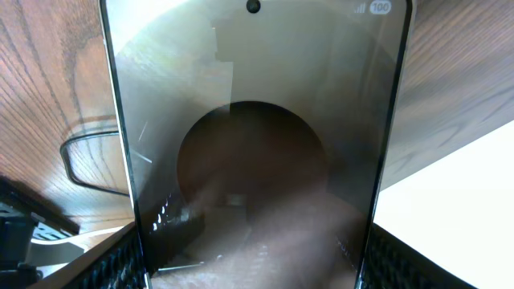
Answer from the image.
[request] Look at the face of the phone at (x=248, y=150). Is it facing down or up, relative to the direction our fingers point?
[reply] up
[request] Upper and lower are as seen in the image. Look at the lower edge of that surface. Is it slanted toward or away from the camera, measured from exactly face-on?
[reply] away from the camera
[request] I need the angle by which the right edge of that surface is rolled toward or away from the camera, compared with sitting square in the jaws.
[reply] 1 degree away from the camera
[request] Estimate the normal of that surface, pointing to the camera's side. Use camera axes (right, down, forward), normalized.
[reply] [0.01, 0.27, -0.96]
